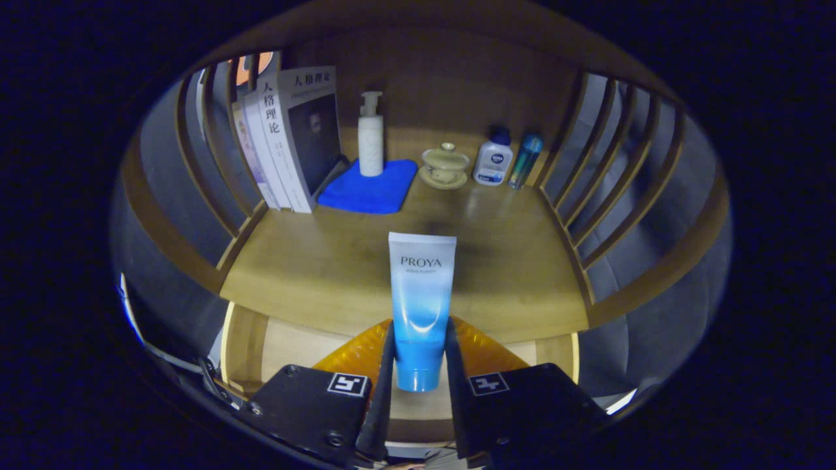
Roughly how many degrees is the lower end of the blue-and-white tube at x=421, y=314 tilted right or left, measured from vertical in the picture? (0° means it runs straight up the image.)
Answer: 2° left
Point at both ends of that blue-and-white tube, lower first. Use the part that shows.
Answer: x=419, y=392 and x=424, y=232
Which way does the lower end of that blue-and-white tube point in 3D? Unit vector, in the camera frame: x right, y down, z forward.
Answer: x=-0.03, y=1.00, z=-0.02
